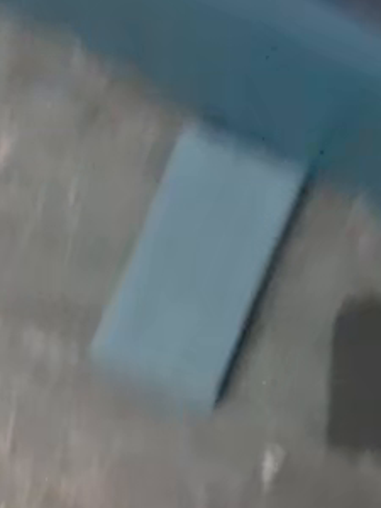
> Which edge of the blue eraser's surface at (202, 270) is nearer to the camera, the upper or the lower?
Lower
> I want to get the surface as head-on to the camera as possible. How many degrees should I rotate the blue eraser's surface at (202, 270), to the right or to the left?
Turn it 3° left
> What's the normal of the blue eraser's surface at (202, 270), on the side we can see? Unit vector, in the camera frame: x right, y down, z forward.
x=0.04, y=-0.39, z=-0.92
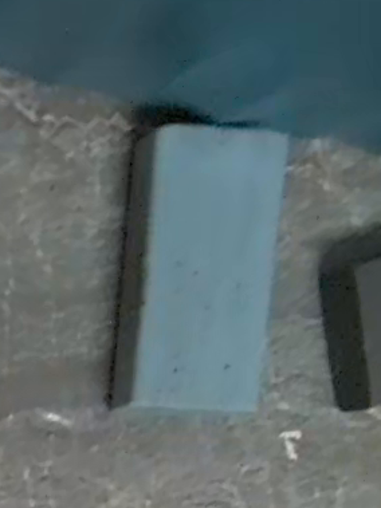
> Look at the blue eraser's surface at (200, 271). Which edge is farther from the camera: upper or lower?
Upper
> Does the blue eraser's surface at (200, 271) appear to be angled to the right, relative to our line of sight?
Yes
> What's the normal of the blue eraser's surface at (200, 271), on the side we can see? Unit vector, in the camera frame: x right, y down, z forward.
x=0.48, y=-0.22, z=-0.85
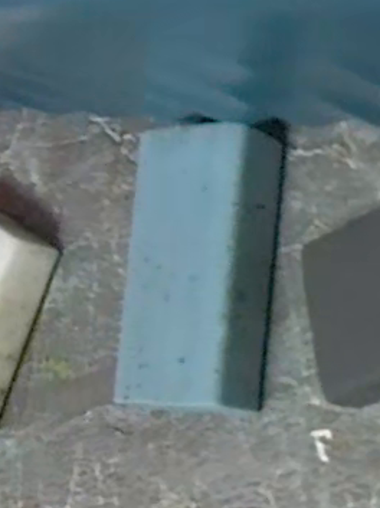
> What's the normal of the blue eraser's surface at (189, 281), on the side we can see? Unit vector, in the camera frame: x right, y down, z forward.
x=-0.76, y=-0.23, z=-0.61
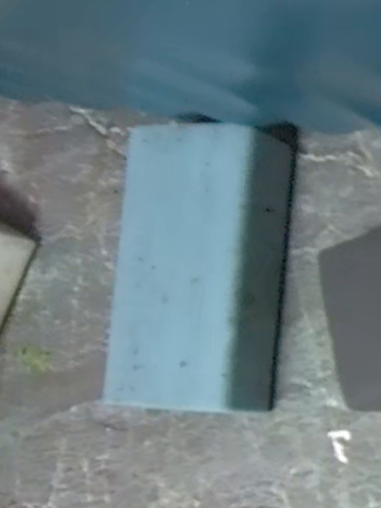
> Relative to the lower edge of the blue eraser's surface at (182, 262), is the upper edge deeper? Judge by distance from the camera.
Yes
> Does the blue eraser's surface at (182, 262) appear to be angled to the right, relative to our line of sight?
No
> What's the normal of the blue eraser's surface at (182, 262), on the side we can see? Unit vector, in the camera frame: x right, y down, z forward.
x=-0.75, y=-0.20, z=-0.63
